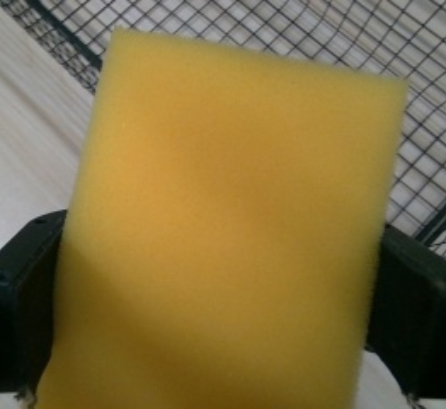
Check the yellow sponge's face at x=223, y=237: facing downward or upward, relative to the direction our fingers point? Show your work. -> Normal (right, down, forward): (0.09, 0.00, -1.00)
Fingers: (-0.14, -0.31, 0.94)
Result: up
